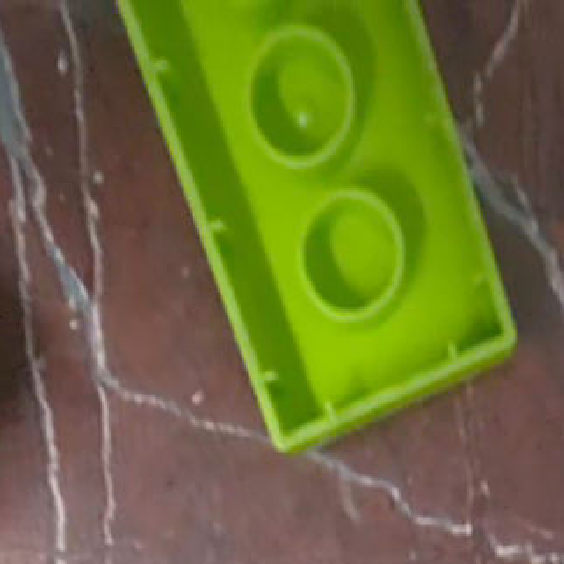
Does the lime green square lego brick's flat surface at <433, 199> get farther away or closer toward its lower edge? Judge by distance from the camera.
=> closer
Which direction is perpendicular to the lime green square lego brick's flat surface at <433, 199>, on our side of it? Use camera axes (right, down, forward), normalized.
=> x=-0.19, y=-0.20, z=-0.96
